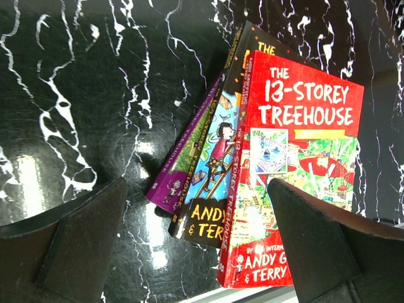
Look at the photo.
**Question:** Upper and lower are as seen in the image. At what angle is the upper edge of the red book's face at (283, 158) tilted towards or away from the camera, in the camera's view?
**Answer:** 3 degrees towards

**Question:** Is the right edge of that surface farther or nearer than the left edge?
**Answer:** farther

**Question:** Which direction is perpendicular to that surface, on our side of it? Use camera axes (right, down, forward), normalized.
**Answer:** (0.35, 0.02, -0.94)

